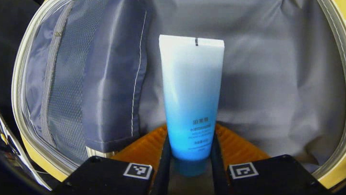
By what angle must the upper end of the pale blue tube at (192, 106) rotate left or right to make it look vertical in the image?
Turn it left by 2°.
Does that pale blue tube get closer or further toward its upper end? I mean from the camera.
Closer.
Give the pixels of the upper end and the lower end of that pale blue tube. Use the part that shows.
(194, 35) and (190, 176)
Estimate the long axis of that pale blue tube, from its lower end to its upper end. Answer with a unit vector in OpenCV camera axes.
(-0.02, -0.87, -0.49)
